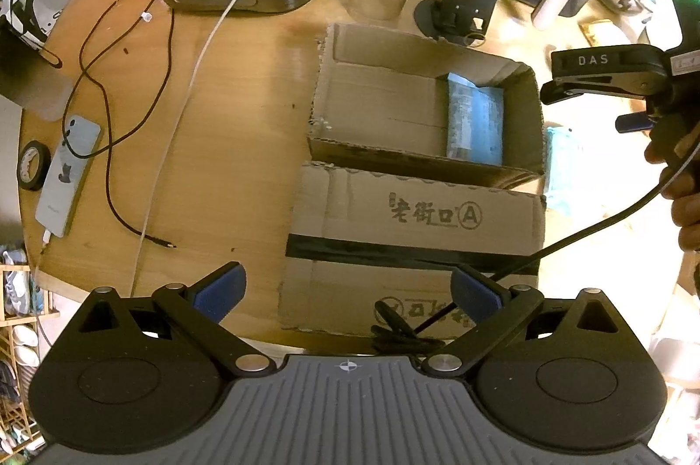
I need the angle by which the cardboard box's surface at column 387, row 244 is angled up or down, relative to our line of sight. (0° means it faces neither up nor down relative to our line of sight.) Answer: 1 degree up
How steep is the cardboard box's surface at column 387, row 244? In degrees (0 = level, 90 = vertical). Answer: 0 degrees
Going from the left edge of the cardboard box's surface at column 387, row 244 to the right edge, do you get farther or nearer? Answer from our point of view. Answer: farther
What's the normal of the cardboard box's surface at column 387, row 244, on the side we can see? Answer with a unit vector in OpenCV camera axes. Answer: [0.09, -0.05, -0.99]
